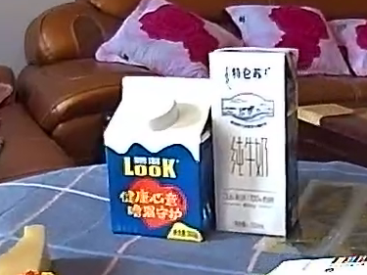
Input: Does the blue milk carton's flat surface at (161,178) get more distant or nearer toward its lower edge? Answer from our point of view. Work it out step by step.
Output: Normal (right, down, forward): [-0.32, 0.23, -0.92]
Result: More distant.
